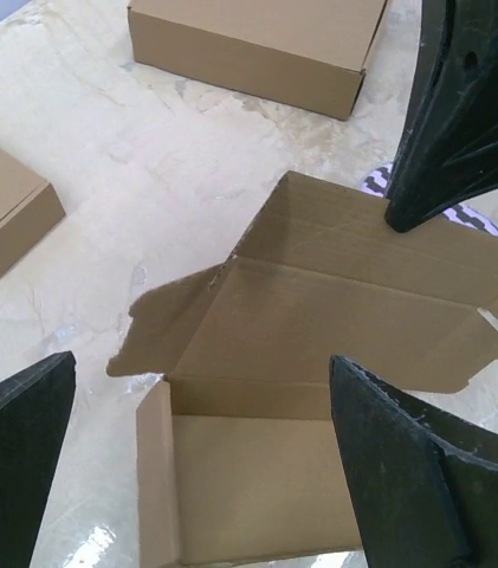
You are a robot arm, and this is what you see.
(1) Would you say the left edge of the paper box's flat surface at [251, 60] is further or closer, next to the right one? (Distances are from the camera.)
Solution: further
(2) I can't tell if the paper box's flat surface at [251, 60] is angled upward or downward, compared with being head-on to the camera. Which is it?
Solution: downward
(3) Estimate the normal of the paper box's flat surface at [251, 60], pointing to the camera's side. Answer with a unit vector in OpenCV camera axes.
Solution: (-0.32, 0.81, -0.49)
